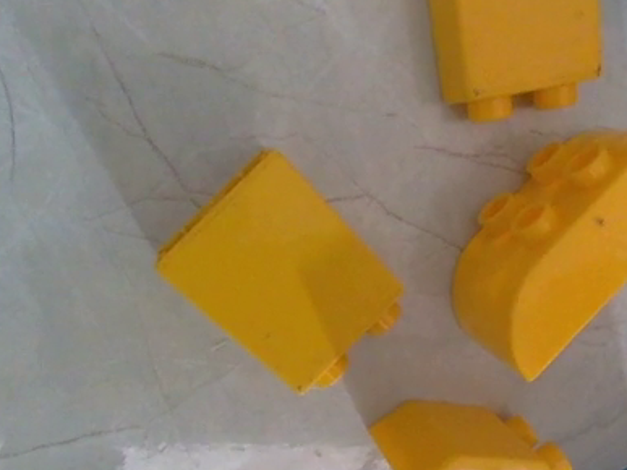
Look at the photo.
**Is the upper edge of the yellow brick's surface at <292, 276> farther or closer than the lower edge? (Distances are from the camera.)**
closer

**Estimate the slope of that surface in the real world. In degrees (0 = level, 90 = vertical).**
0 degrees

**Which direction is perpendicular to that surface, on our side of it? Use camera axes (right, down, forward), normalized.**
[0.18, 0.14, -0.97]

